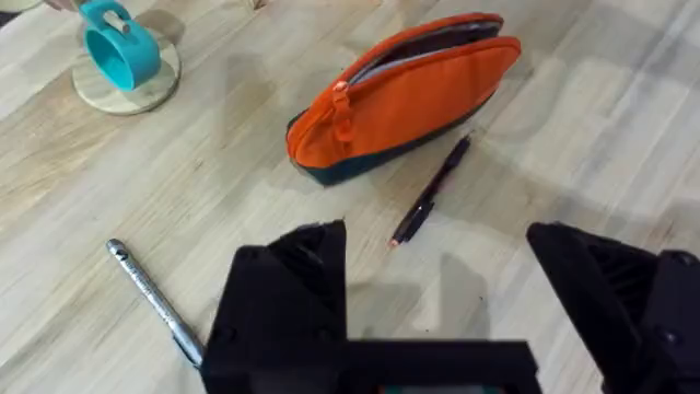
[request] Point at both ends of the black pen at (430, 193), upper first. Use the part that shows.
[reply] (467, 136) and (394, 248)
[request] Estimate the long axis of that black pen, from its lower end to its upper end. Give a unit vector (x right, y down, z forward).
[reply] [0.56, -0.77, 0.29]
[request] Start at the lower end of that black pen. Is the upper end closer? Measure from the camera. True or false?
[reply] False.
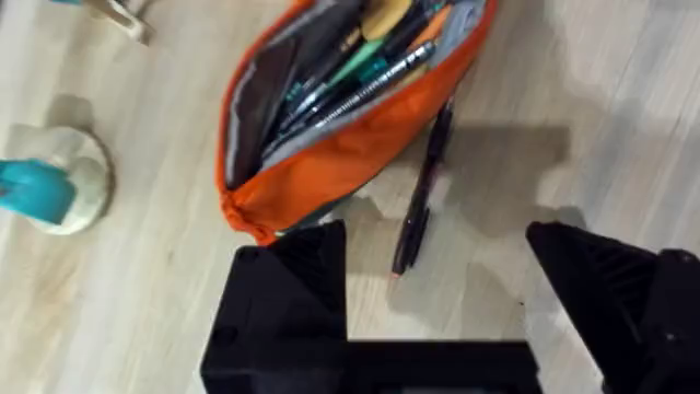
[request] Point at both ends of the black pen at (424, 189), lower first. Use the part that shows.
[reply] (399, 278) and (449, 97)
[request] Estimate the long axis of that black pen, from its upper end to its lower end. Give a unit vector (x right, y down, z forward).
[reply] [-0.26, 0.97, 0.04]
